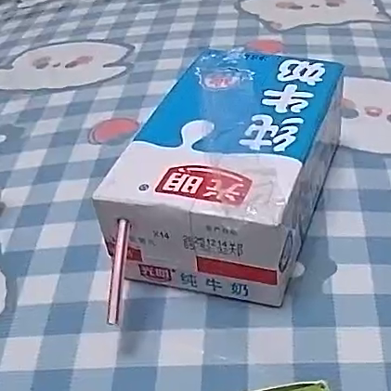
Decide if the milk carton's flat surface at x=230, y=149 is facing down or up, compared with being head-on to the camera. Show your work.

Normal (right, down, forward): [-0.13, -0.75, -0.65]
Result: up

